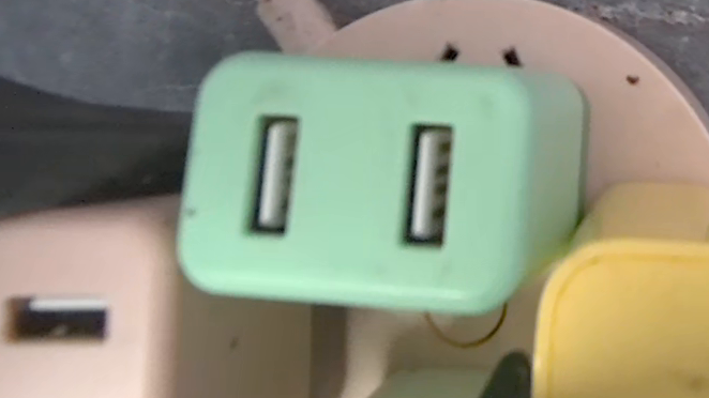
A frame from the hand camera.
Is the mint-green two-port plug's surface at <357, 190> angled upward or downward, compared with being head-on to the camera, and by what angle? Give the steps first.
Normal (right, down, forward): [-0.37, 0.09, -0.92]
Result: Down by 5 deg.

